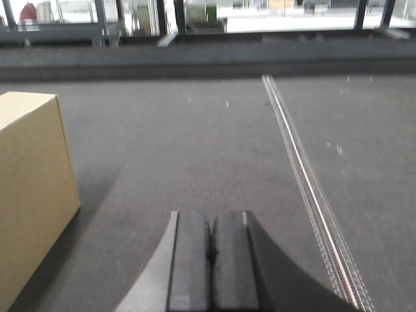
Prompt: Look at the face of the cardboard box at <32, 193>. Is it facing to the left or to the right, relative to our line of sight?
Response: to the right

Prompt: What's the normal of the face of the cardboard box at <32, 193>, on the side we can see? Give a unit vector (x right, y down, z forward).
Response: (0.99, 0.04, -0.10)

